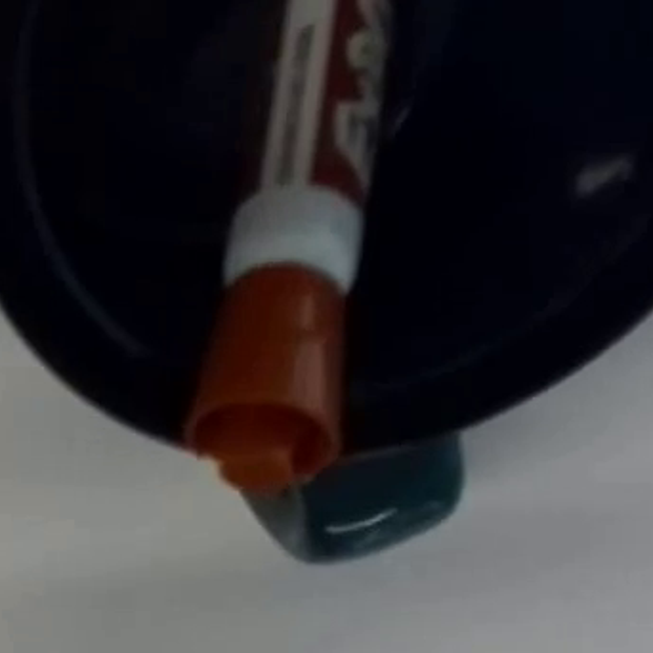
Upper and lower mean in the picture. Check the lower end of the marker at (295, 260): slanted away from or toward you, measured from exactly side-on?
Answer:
Toward.
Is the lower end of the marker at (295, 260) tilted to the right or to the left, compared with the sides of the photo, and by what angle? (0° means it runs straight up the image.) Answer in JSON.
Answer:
{"direction": "left", "degrees": 11}
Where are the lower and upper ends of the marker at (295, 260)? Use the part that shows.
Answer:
(251, 493) and (344, 0)
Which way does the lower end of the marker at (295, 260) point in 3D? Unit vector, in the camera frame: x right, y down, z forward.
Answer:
[-0.10, 0.80, -0.60]
